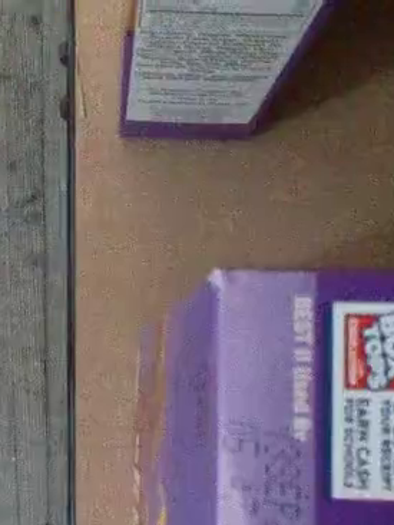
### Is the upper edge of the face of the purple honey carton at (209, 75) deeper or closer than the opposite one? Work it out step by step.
Normal (right, down, forward): (-0.02, 0.99, -0.11)
Result: Closer.

